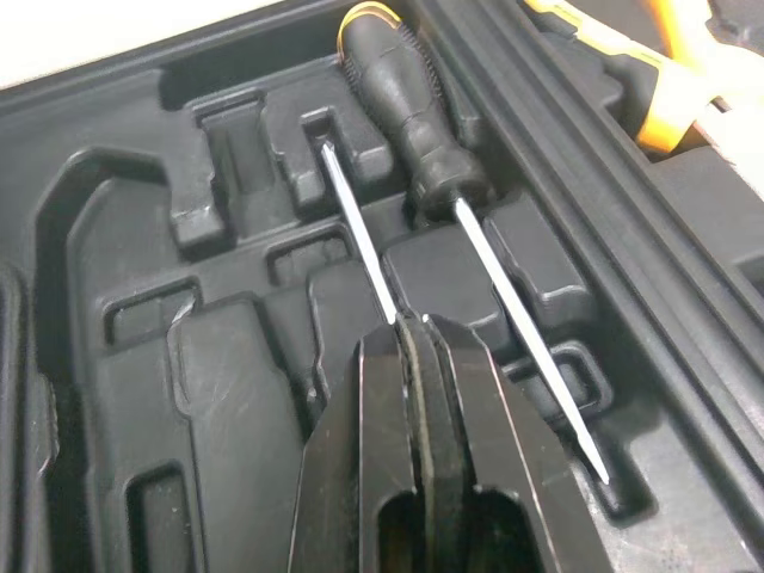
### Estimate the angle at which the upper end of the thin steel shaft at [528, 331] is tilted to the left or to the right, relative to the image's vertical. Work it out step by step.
Ends: upper [456, 199]; lower [609, 482]
Result: to the left by 28 degrees

